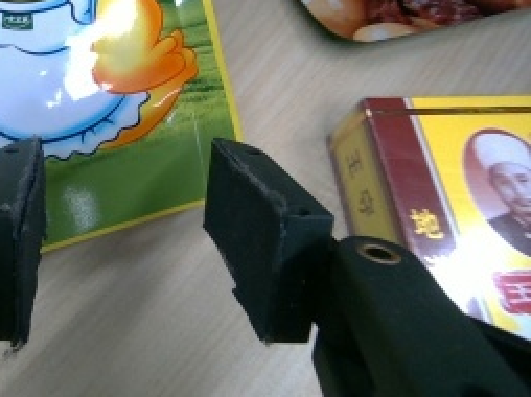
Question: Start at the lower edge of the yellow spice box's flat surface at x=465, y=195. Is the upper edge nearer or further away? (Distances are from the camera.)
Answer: Further away.

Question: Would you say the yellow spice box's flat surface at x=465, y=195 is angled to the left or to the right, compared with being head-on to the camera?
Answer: Right.

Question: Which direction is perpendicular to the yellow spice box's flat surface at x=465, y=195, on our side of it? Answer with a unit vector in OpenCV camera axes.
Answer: x=0.27, y=-0.34, z=-0.90

